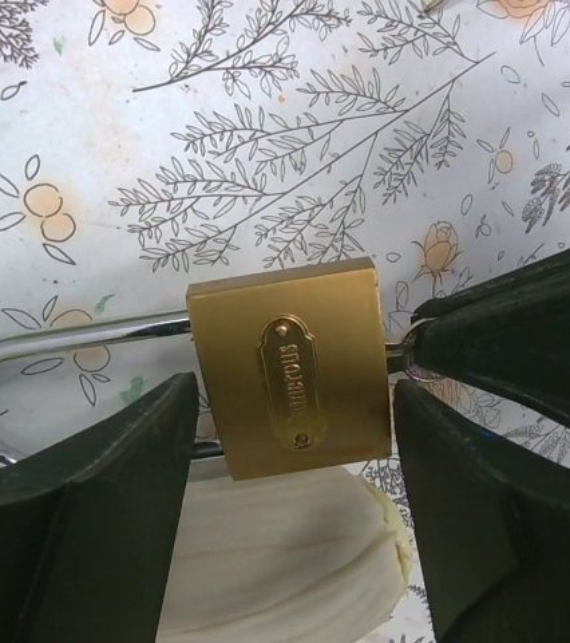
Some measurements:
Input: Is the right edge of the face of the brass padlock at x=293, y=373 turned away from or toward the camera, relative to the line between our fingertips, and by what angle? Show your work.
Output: Normal (right, down, forward): [0.06, 0.37, -0.93]
Line between the fingertips: [1.00, 0.00, -0.03]
Result: 5° away
